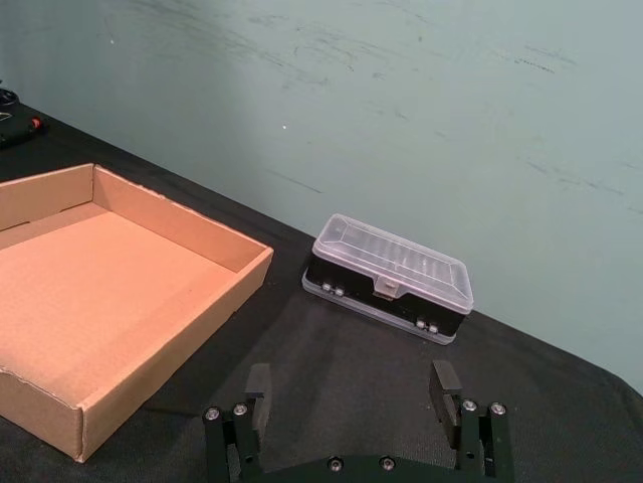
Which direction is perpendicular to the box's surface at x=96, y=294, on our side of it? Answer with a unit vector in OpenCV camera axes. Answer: x=0.31, y=-0.84, z=-0.45
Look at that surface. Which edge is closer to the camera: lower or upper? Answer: lower
